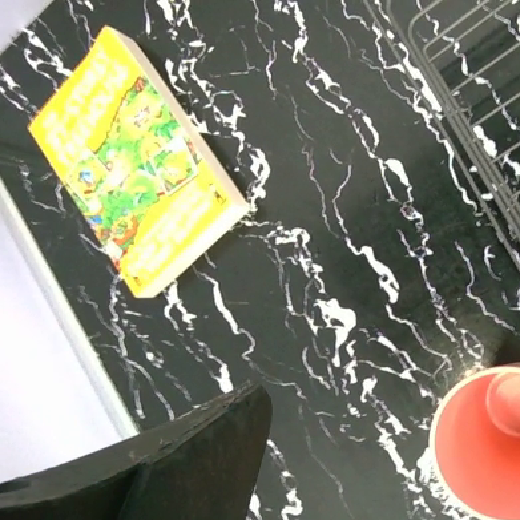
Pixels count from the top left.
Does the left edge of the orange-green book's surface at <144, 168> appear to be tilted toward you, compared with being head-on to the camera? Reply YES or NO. NO
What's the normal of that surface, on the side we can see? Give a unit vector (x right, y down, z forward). [-0.54, -0.04, -0.84]
